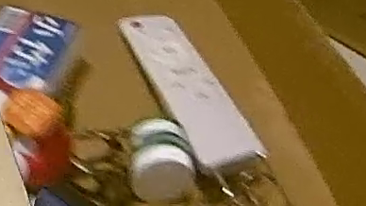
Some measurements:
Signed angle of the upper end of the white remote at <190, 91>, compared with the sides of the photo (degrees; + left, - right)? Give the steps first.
Ends: upper <134, 9>; lower <242, 174>
Result: 33
